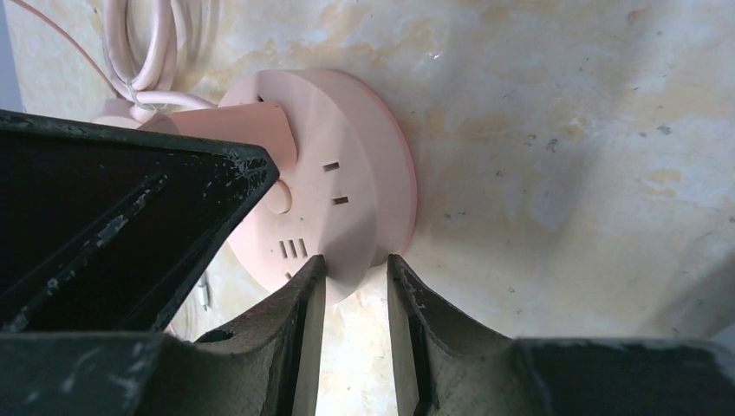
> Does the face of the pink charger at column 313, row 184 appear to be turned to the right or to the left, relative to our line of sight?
Left
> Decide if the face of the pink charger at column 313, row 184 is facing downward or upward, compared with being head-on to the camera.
Down
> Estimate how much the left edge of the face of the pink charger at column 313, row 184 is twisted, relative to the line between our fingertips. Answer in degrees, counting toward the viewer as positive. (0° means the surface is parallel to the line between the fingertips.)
-34
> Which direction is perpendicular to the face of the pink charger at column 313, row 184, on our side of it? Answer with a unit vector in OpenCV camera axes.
[-0.56, 0.28, -0.78]
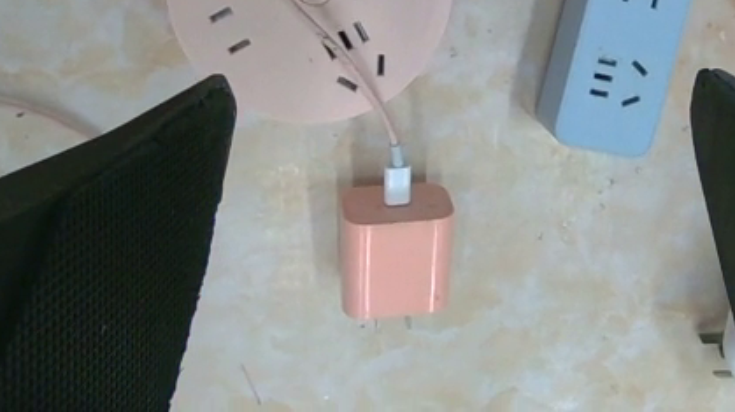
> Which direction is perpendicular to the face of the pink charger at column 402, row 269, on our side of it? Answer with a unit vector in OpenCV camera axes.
[0.14, 0.48, -0.86]
